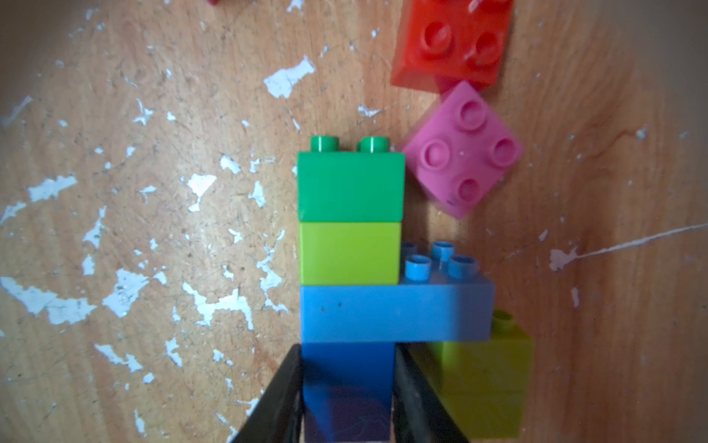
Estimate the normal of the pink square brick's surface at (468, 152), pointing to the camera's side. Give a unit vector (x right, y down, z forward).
x=0.07, y=0.20, z=-0.98

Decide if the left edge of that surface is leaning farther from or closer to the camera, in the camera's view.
closer

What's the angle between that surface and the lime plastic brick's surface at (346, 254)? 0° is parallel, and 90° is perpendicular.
2°

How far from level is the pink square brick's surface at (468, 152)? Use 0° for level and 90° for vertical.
1°

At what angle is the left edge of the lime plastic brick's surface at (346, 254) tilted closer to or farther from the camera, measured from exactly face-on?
2° closer

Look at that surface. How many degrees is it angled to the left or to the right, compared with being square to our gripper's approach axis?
3° right

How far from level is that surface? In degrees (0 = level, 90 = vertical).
2°

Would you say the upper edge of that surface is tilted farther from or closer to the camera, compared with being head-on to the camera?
closer

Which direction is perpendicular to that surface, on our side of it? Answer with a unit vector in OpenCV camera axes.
x=0.06, y=0.16, z=-0.98

